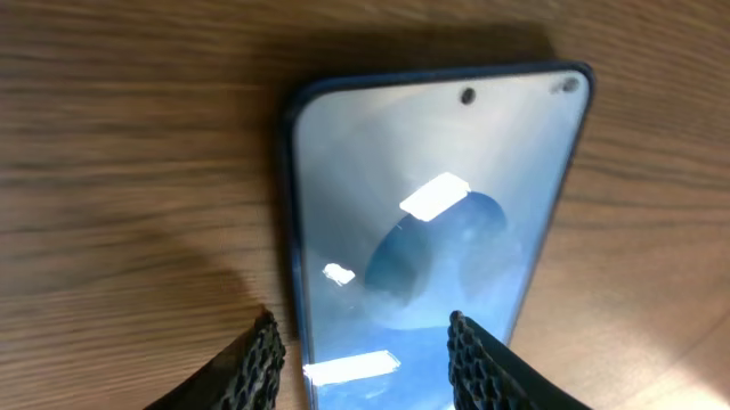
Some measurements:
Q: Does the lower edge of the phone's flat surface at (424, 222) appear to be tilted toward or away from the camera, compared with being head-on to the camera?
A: away
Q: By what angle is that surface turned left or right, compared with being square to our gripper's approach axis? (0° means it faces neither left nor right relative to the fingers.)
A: 23° right
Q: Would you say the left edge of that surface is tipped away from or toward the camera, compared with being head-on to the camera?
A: toward
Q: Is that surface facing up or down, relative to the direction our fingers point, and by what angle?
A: 6° down
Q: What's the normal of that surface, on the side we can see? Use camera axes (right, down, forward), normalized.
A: x=0.38, y=0.49, z=-0.78
